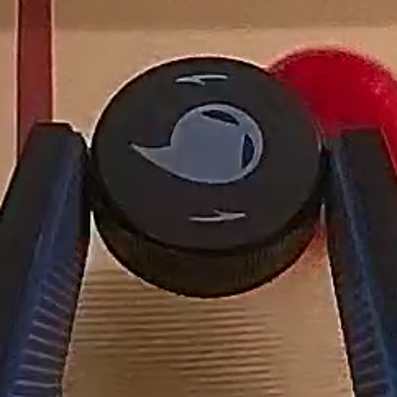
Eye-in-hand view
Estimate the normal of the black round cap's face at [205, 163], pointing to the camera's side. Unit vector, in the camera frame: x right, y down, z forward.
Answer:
x=0.01, y=-0.45, z=-0.89
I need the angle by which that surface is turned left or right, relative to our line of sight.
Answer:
1 degree right
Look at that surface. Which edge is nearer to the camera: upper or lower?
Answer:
lower
